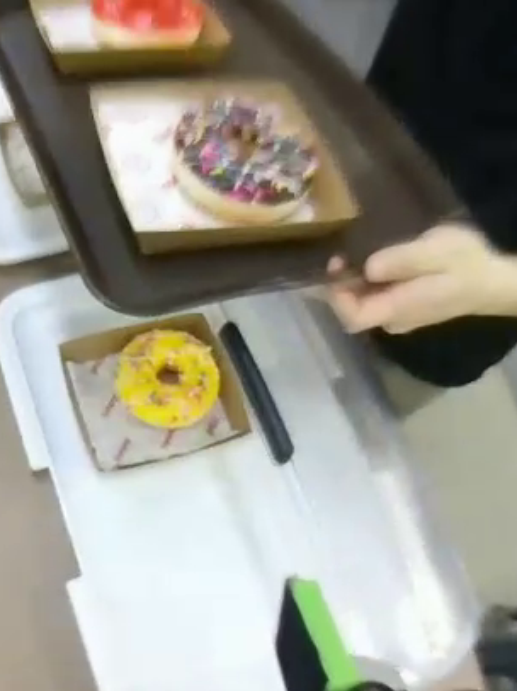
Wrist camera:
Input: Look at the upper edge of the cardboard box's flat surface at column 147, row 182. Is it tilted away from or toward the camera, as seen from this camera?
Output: Away from the camera
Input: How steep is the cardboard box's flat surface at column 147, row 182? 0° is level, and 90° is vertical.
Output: 1 degree
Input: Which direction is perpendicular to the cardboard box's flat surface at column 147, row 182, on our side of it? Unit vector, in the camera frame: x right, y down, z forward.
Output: (0.23, -0.49, -0.84)
